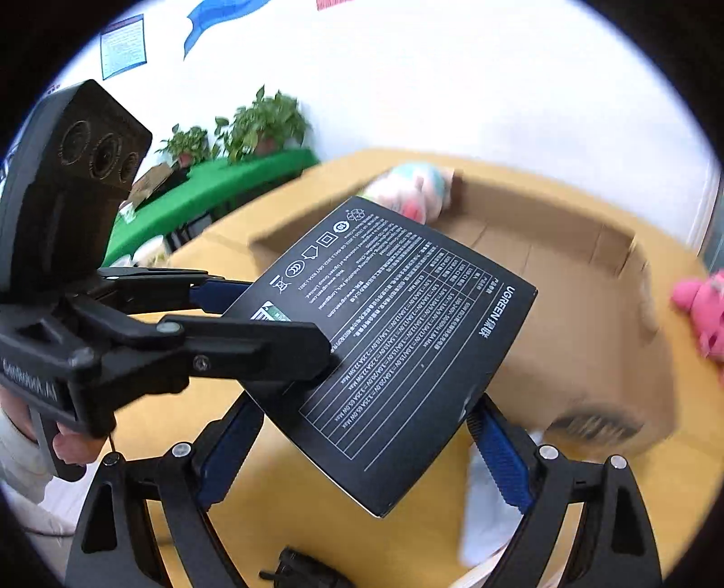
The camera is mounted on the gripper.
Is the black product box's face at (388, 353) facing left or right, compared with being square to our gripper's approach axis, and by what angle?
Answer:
7° left
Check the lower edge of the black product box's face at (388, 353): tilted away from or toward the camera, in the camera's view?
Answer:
toward the camera
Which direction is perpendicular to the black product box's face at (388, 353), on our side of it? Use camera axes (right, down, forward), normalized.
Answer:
x=-0.10, y=-0.48, z=-0.87
